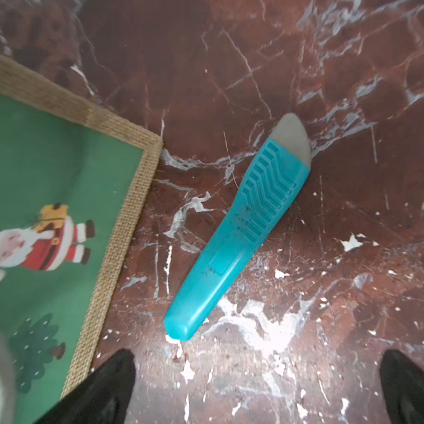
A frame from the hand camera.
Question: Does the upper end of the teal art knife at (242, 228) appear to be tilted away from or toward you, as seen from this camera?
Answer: toward

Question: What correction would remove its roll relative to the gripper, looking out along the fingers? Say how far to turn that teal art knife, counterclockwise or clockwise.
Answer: turn it CCW by 35°

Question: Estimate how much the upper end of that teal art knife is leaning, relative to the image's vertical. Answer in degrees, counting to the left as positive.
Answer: -32

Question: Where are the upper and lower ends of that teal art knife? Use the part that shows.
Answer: (308, 124) and (172, 338)

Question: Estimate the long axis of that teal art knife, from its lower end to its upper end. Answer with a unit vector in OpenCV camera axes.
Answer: (0.53, -0.82, -0.22)

